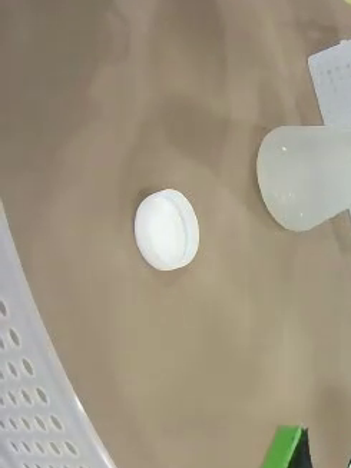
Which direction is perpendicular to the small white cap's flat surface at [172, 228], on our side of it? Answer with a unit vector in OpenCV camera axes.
x=0.72, y=-0.14, z=-0.68
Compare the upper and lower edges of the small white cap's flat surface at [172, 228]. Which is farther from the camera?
upper
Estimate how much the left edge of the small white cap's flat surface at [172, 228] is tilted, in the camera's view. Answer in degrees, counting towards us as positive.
46
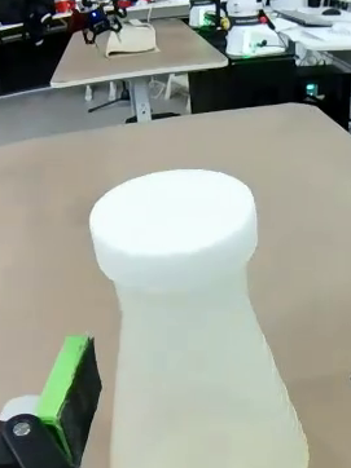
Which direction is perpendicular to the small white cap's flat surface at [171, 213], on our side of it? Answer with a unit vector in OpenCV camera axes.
x=-0.10, y=-0.82, z=-0.57
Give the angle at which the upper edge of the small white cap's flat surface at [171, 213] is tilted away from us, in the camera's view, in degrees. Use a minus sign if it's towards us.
58
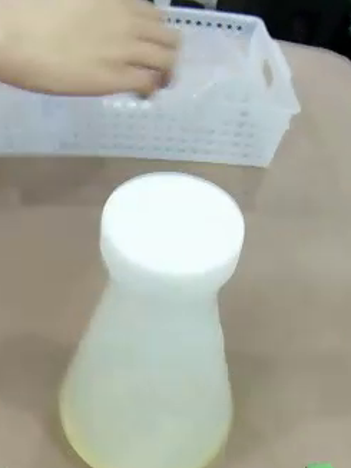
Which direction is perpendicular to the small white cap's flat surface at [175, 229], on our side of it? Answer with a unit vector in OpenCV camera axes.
x=0.13, y=-0.63, z=-0.77
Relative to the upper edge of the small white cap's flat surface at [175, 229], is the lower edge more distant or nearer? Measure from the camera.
nearer
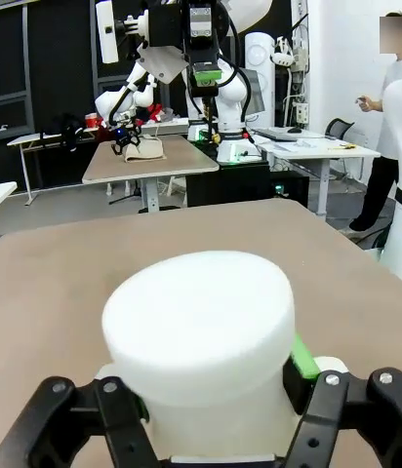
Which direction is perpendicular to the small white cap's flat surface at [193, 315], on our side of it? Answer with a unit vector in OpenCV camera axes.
x=-0.11, y=-0.89, z=-0.44
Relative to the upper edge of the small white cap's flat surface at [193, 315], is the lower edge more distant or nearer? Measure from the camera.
nearer
